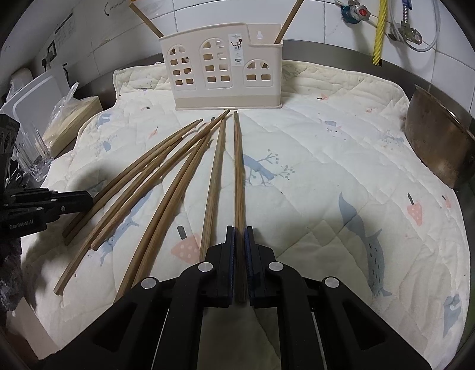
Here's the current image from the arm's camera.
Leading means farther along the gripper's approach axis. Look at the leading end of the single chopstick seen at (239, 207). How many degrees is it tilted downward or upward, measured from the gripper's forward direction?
Up by 33°
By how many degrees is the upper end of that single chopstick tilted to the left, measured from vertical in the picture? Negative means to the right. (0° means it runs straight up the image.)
1
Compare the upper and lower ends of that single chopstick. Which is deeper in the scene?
Upper
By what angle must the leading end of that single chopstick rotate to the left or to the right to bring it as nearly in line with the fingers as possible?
0°
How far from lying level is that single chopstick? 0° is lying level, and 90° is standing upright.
0°
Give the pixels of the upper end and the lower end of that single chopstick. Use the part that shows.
(237, 111) and (240, 303)
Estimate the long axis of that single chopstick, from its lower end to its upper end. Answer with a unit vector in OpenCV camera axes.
x=-0.01, y=-0.73, z=0.68
